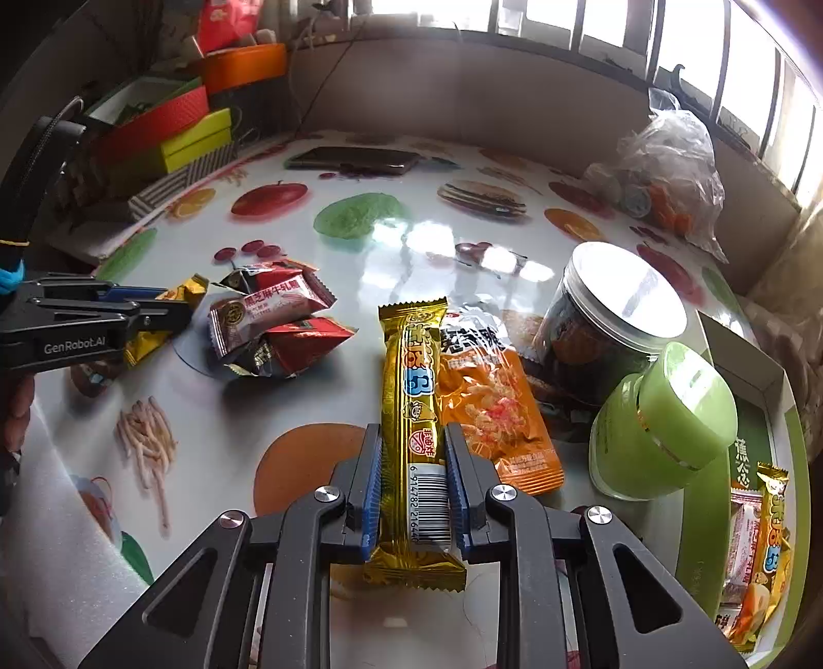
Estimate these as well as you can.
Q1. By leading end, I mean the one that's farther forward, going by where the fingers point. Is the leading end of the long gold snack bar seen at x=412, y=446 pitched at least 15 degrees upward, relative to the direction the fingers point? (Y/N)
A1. Y

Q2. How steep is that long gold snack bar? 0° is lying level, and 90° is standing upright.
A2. 1 degree

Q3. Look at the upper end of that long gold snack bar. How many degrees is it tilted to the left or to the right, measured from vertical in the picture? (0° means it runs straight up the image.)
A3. 1 degree left

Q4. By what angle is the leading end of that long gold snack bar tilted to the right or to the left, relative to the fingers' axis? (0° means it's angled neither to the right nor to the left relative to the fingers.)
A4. 1 degree left

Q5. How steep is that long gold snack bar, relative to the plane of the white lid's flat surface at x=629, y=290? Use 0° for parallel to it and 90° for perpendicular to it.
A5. 2 degrees

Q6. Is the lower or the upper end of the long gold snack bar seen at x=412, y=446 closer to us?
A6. lower

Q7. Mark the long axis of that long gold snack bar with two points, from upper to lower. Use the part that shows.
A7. x=410, y=298 and x=414, y=592

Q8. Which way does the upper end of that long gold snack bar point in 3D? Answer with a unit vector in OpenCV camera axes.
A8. x=-0.01, y=-0.74, z=0.67

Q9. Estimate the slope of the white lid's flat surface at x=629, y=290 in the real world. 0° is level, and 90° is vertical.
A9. 2 degrees

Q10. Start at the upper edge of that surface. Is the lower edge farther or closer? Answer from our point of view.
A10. closer

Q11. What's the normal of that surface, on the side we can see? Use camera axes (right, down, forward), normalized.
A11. x=0.03, y=-0.64, z=-0.76

